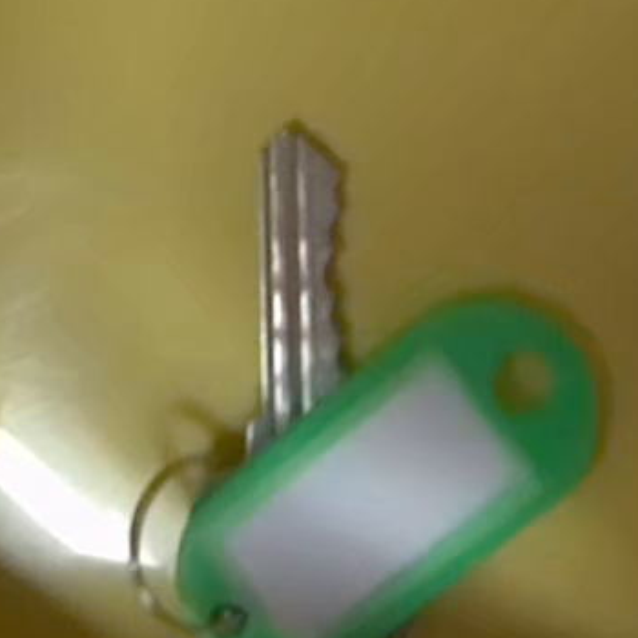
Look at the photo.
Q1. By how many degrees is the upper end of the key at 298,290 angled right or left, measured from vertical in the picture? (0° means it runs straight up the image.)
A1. 1° right

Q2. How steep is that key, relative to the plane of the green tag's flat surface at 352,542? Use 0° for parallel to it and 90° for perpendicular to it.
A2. 4°

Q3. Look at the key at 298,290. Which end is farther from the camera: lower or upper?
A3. lower

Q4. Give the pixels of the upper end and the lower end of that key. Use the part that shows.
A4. 301,126 and 294,456

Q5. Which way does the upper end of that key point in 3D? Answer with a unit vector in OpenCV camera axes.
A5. [0.03, -0.98, -0.19]

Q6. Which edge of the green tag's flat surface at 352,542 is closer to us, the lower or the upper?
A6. upper

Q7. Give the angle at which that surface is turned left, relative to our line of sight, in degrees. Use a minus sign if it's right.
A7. 6

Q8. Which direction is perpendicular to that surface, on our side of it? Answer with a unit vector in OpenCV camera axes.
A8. [-0.12, 0.25, -0.96]

